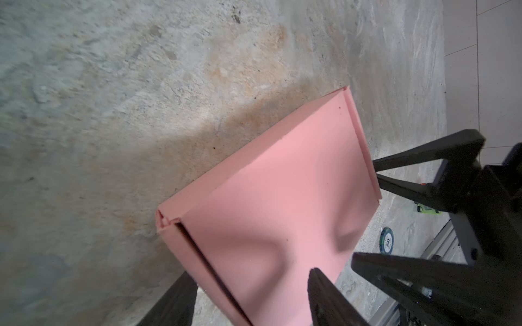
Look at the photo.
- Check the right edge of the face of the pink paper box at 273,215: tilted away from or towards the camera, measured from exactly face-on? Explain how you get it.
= Normal (right, down, forward): [0.57, -0.08, -0.82]
Result: Away from the camera.
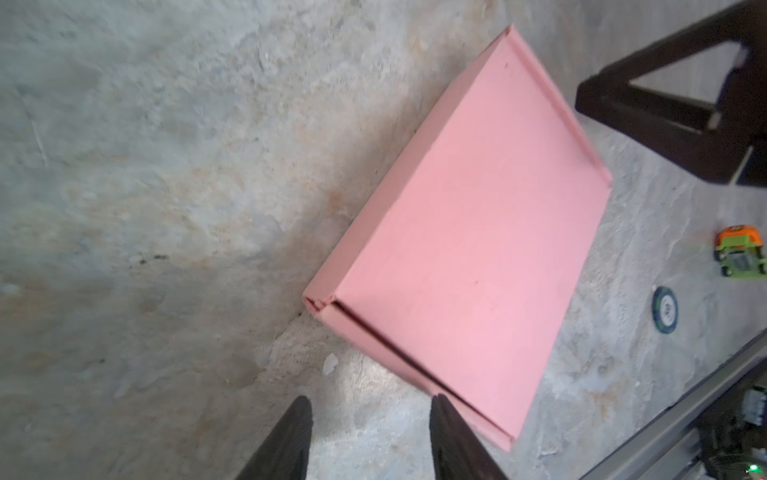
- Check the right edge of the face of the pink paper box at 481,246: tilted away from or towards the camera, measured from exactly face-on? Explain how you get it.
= Normal (right, down, forward): [0.44, -0.13, -0.89]
Result: Away from the camera.
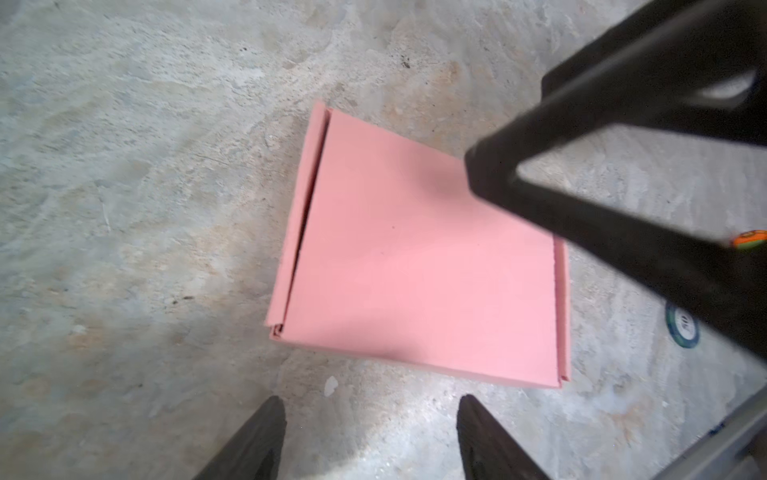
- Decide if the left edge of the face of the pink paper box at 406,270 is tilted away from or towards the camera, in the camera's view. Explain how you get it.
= Normal (right, down, forward): [0.35, -0.27, -0.90]
Result: Towards the camera.
